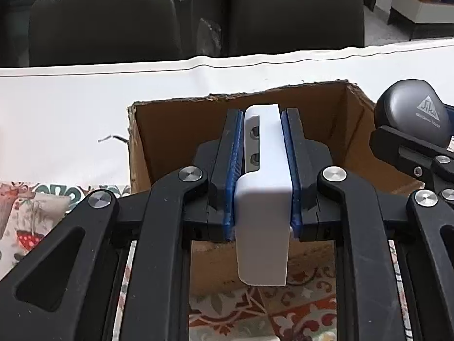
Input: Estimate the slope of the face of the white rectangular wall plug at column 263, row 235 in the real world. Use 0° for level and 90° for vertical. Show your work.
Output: Normal (right, down, forward): (-0.09, 0.66, -0.74)
Up: (0.02, -0.59, -0.81)
Result: 78 degrees
